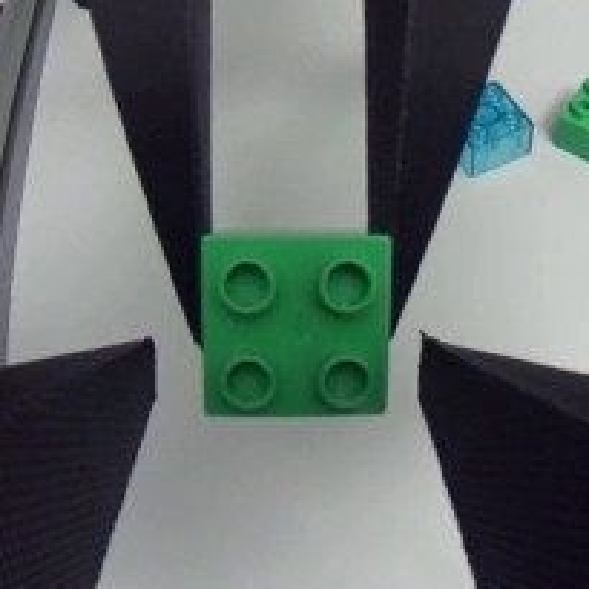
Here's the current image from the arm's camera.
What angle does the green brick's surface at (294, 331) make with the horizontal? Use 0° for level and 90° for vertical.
37 degrees
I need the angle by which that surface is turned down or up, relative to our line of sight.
down by 10 degrees
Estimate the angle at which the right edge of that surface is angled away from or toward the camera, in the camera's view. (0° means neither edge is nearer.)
toward the camera by 3 degrees
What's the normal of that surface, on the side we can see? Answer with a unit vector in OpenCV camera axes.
[-0.05, 0.11, -0.99]
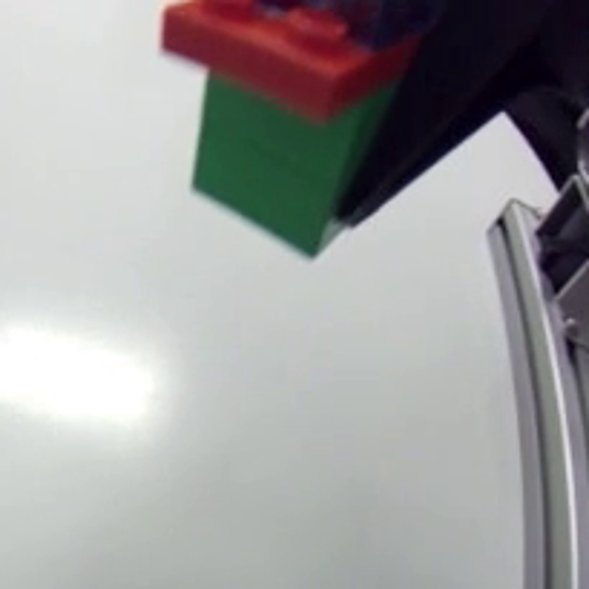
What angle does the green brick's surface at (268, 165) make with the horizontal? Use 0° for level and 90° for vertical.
81 degrees
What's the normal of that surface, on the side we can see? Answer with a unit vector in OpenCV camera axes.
[-0.39, 0.44, -0.81]
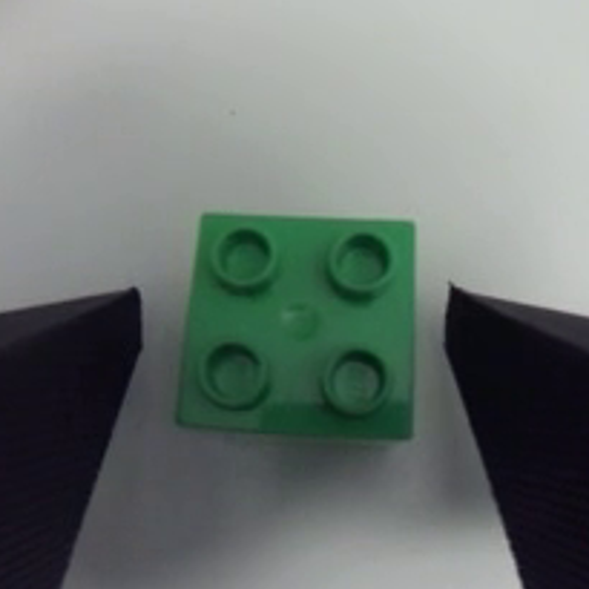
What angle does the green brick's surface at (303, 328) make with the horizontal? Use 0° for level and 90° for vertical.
3 degrees
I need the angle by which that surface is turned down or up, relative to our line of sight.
up by 9 degrees
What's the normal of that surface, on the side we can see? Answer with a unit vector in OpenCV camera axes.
[-0.03, -0.21, -0.98]
